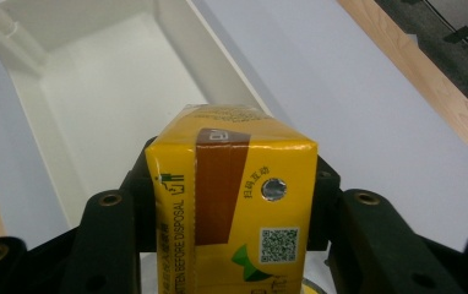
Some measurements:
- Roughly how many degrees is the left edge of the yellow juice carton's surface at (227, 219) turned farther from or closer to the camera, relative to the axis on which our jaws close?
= Farther by 1°.
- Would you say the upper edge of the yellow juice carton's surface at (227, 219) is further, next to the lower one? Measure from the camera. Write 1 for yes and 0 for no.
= 0
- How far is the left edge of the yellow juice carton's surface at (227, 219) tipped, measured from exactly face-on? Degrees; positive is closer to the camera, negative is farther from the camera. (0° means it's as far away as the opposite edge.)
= 4
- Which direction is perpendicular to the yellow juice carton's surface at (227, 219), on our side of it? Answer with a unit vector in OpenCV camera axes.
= [0.09, 0.21, -0.97]
